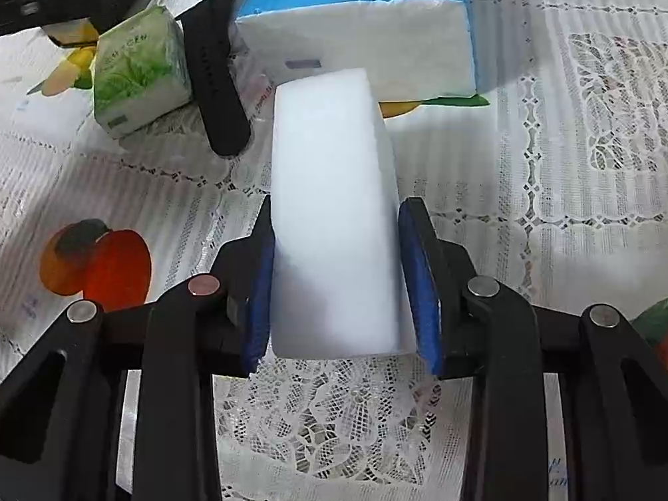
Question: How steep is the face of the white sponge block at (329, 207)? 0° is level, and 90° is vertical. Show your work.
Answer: Normal (right, down, forward): (-0.23, -0.21, -0.95)
Up: (-0.25, -0.30, -0.92)
Result: 5 degrees

